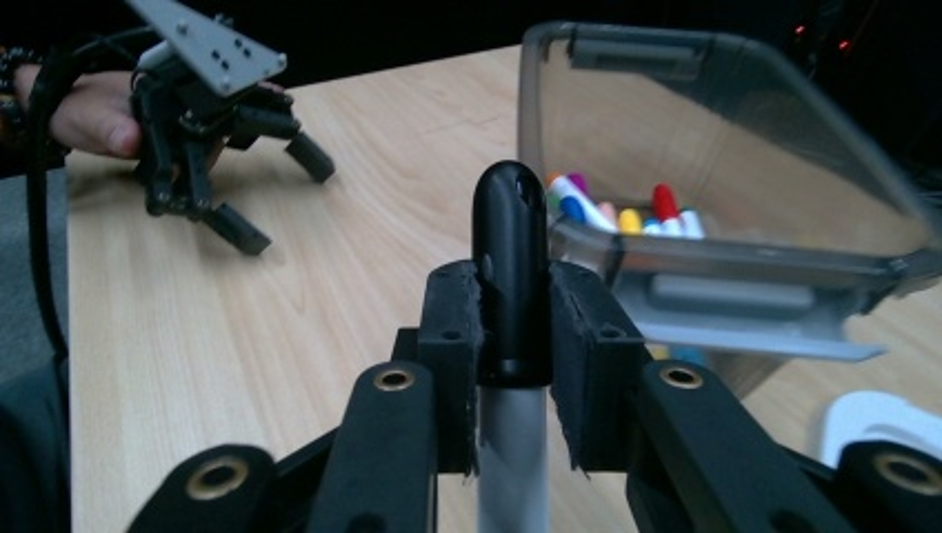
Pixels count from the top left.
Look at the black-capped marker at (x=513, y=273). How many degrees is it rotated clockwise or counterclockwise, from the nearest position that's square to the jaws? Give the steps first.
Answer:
Ends: upper (x=510, y=160); lower (x=516, y=387)
Axis, lower to upper (right, down, forward): x=0.00, y=-0.97, z=0.25
Fingers: x=-0.01, y=-0.31, z=0.95
Result: 0°
